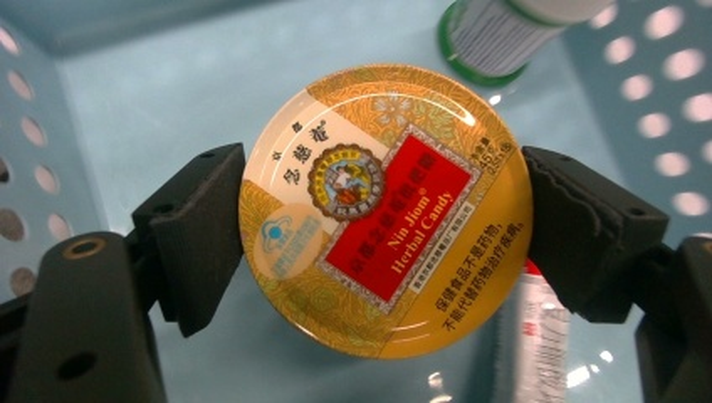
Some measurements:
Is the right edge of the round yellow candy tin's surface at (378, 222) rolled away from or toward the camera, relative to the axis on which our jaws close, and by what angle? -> 1 degree away
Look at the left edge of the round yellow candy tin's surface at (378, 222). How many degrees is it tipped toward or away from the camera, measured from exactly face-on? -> 5 degrees toward
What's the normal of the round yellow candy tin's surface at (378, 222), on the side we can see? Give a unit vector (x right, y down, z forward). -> (0.02, -0.02, -1.00)
